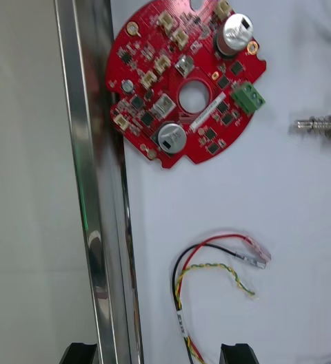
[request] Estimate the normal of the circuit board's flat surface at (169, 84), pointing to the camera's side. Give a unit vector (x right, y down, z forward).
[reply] x=0.09, y=0.20, z=-0.98
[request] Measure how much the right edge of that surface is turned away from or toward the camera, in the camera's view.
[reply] 6 degrees away
